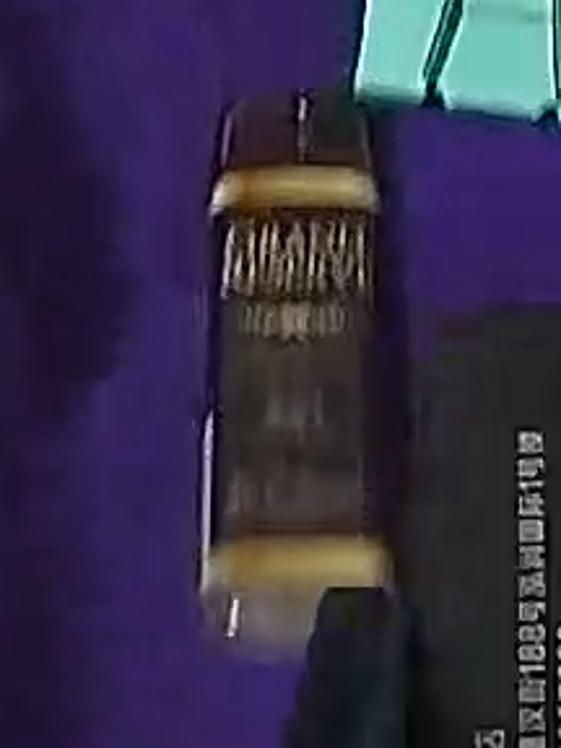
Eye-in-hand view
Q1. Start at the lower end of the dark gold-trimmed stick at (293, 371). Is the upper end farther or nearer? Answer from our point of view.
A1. farther

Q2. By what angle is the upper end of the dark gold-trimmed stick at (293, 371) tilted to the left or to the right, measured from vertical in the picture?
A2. to the right by 2°

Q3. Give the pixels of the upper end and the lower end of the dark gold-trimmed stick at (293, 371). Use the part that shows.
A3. (304, 95) and (286, 646)

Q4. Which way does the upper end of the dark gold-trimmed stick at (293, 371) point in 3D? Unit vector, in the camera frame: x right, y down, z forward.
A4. x=0.04, y=-0.85, z=0.52

